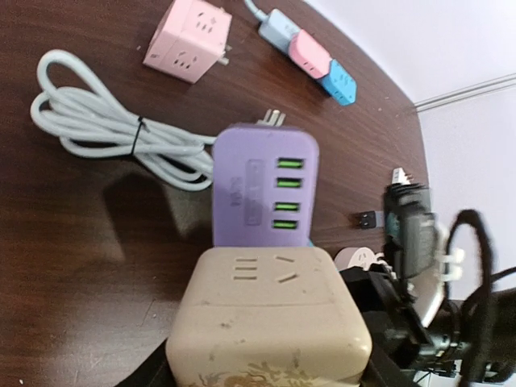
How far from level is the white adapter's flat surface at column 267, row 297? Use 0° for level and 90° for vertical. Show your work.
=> Normal (right, down, forward): (0.02, -0.98, -0.20)
Up: (0.62, -0.15, -0.77)
Result: 72°
